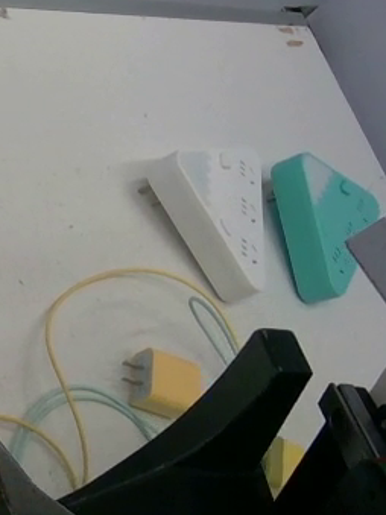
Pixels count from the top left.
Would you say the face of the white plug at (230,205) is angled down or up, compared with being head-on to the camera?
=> Up
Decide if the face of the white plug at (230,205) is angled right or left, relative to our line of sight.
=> Right
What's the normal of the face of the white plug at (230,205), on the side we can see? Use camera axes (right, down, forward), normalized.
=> [0.79, -0.34, -0.52]
